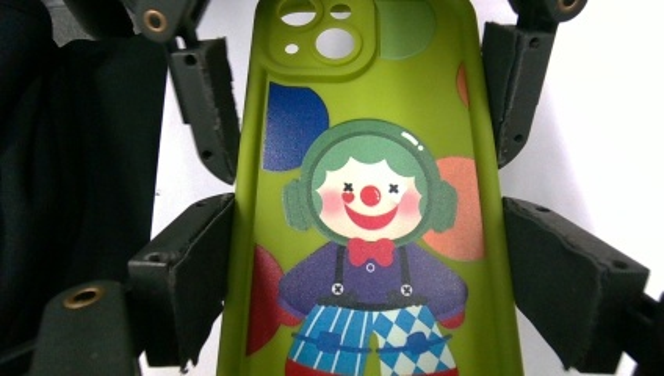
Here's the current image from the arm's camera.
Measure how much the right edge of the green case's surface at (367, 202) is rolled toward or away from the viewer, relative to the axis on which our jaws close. away by 1 degree
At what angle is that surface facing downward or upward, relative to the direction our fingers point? up by 35 degrees
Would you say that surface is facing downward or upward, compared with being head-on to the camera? up
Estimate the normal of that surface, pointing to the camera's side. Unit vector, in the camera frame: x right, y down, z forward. (0.02, -0.30, -0.95)
